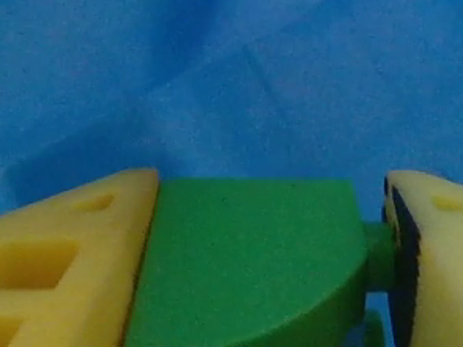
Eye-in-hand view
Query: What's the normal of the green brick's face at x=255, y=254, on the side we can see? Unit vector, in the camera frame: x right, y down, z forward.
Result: (0.05, -0.75, -0.66)
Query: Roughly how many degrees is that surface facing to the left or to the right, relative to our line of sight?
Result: Right by 5°.
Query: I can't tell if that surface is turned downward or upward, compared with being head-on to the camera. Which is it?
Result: Up.
